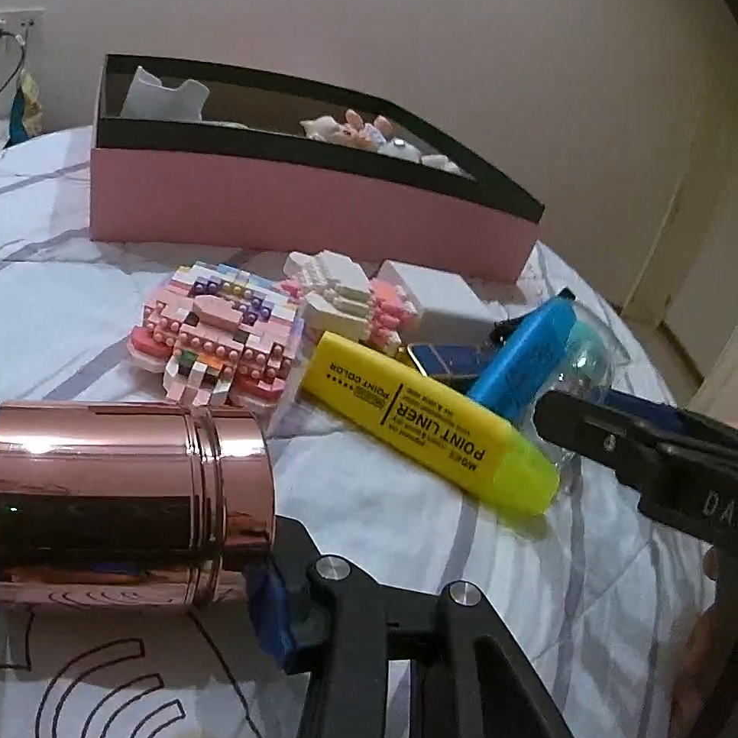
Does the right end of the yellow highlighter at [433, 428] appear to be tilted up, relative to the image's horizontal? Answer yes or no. no
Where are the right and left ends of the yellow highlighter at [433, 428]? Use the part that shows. [547, 508] and [313, 354]
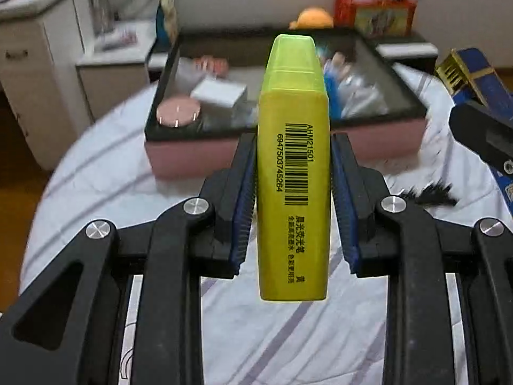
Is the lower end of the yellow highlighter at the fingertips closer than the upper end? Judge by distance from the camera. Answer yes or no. yes
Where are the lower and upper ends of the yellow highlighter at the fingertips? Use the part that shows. [295, 302] and [290, 34]
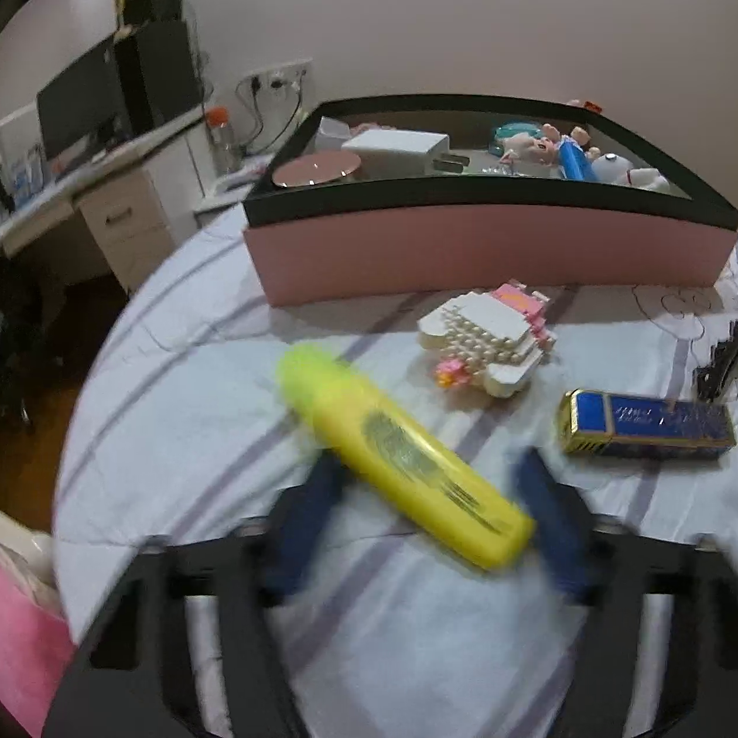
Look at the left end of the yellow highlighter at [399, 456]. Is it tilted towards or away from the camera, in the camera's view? away
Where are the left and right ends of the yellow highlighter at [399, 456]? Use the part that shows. [289, 348] and [516, 555]
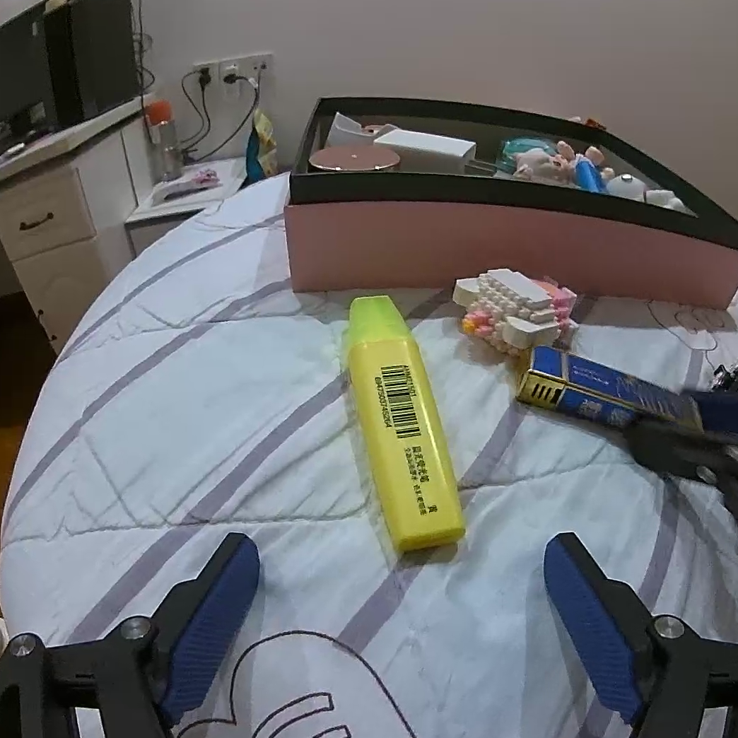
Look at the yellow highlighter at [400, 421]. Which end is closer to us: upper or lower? lower
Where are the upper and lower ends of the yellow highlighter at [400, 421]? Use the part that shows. [364, 296] and [435, 546]
